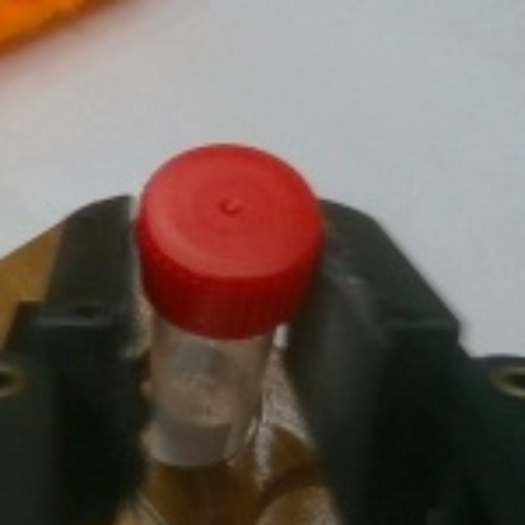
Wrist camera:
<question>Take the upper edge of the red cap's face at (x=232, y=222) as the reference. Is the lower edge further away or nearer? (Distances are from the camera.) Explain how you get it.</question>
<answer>Normal (right, down, forward): [0.23, -0.53, -0.82]
Result: Nearer</answer>
